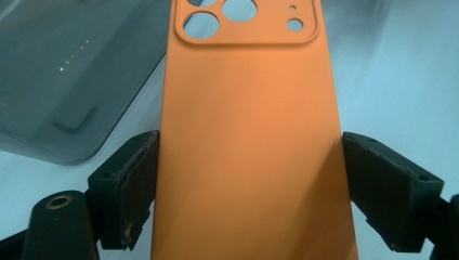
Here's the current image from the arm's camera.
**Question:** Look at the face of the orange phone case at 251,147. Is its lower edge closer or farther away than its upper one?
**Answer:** Closer.

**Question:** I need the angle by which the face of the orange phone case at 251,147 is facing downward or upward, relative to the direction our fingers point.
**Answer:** 33° up.

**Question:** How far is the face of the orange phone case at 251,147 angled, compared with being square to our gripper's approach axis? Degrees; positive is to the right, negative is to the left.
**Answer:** 1

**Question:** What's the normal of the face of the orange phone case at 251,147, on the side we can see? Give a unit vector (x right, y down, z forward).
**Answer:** [0.01, -0.27, -0.96]

